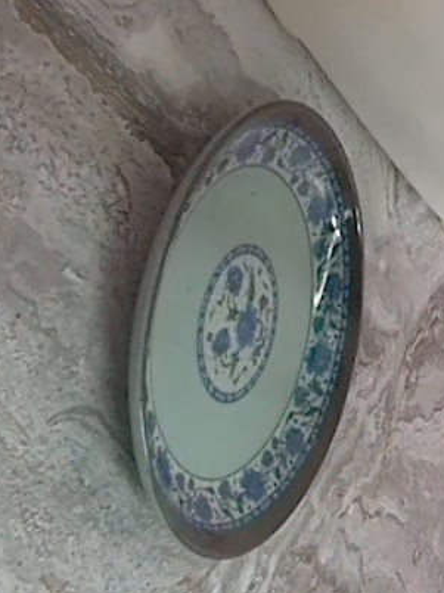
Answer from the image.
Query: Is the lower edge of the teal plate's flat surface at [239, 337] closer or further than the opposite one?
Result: further
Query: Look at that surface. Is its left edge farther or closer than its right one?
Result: closer
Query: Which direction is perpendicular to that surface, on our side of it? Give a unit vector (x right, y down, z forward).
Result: x=0.84, y=0.16, z=-0.52
